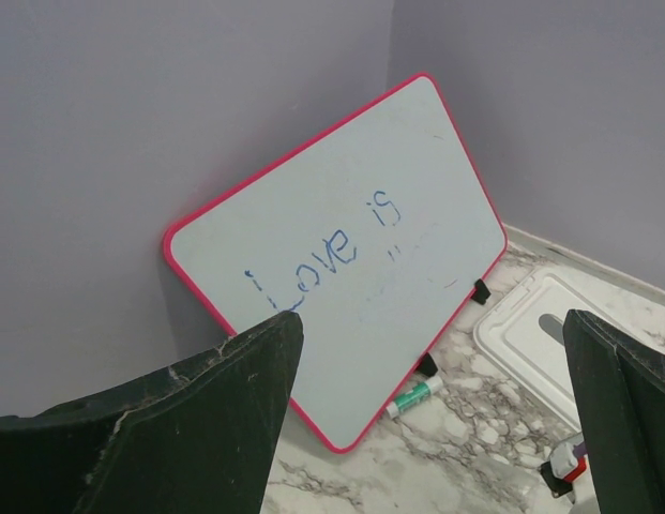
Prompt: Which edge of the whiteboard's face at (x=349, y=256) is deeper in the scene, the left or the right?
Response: right

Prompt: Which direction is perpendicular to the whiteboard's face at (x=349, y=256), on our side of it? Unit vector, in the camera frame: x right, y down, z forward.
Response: x=0.55, y=-0.04, z=-0.84

